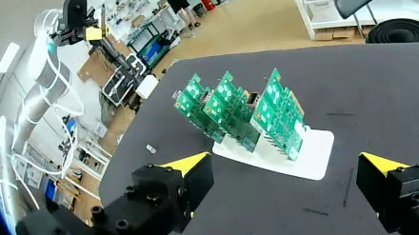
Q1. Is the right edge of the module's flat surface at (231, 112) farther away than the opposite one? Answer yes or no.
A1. yes

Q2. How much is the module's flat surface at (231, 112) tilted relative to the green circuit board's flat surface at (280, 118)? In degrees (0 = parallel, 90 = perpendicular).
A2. 1 degree

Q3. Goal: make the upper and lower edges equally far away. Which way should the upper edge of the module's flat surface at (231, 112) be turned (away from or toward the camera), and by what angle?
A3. turn it away from the camera by 5 degrees

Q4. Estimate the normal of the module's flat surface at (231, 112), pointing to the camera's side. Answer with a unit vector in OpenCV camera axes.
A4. x=0.62, y=0.08, z=-0.78

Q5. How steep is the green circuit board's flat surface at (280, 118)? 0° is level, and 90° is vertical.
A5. 89 degrees

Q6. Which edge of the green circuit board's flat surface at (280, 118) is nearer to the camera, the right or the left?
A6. left

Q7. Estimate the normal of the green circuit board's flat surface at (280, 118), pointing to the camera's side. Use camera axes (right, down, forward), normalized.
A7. x=0.62, y=0.07, z=-0.78

